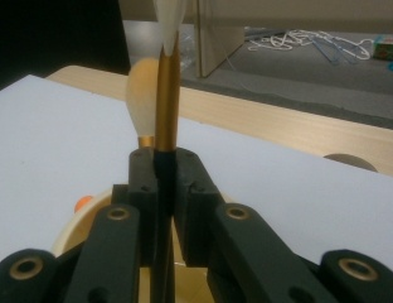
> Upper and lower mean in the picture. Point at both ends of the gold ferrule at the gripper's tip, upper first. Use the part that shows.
column 173, row 38 and column 162, row 151
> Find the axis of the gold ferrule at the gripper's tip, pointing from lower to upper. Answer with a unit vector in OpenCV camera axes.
[0.14, -0.90, -0.41]
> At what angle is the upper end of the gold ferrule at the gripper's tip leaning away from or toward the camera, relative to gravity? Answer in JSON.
{"direction": "away", "degrees": 16}
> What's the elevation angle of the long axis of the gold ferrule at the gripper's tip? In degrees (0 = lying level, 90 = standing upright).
70°
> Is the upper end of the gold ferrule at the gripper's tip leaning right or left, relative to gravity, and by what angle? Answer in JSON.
{"direction": "right", "degrees": 12}
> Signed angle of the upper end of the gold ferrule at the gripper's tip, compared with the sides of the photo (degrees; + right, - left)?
5
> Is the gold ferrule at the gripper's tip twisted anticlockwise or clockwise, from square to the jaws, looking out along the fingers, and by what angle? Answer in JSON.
{"direction": "clockwise", "degrees": 2}
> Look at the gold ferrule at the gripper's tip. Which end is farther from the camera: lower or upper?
the lower end
